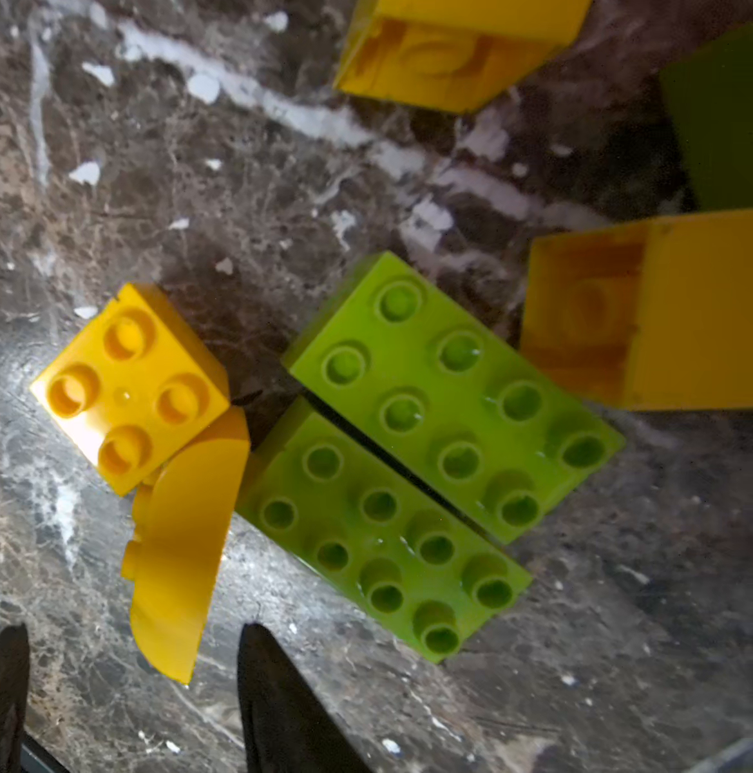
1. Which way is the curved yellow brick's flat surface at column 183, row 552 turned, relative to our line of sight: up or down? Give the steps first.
Normal (right, down, forward): (0.30, 0.20, -0.93)
Result: down
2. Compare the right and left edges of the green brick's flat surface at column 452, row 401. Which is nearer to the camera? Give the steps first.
Normal (right, down, forward): (0.32, 0.20, -0.92)
Result: left
